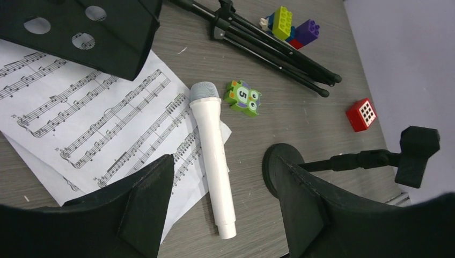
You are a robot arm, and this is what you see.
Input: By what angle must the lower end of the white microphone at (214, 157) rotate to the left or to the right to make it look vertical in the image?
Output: turn it 10° left
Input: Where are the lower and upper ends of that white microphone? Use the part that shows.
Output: (228, 238) and (201, 81)
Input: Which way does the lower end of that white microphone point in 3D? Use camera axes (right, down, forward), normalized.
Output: [0.18, 0.98, -0.09]
